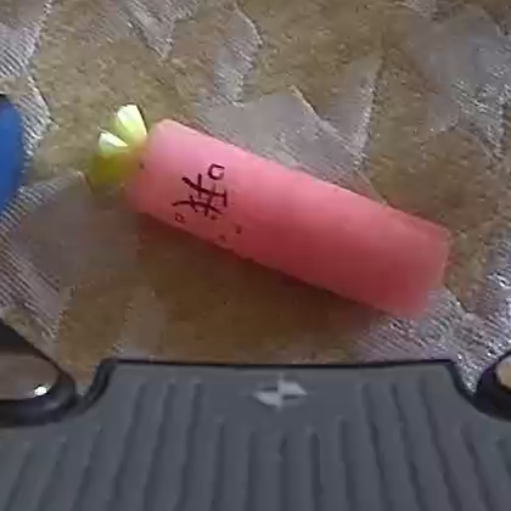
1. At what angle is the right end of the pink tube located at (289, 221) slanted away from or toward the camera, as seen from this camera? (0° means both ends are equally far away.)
4 degrees toward
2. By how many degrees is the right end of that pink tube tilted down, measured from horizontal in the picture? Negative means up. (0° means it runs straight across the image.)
22
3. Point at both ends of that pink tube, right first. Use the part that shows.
(442, 279) and (138, 157)
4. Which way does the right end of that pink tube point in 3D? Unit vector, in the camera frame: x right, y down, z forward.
(0.92, 0.39, -0.08)
